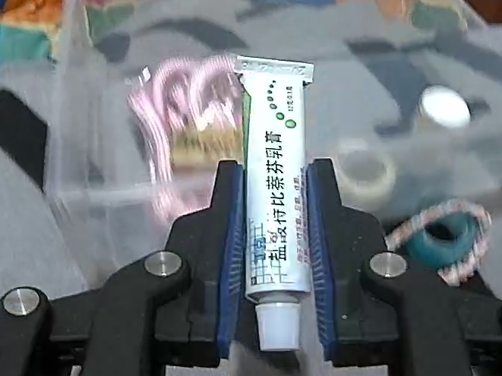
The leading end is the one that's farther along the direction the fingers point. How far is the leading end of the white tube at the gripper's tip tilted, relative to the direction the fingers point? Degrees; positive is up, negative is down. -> 39
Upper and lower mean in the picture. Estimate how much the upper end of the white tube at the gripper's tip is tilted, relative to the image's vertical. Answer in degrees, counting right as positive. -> -2
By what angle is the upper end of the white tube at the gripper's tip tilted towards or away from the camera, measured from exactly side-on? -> away by 20°
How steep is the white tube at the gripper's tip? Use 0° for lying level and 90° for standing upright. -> 15°
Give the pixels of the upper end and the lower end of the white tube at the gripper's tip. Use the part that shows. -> [273, 56] and [281, 351]
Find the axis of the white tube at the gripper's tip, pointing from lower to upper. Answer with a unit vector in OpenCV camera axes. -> x=0.00, y=-0.94, z=0.34
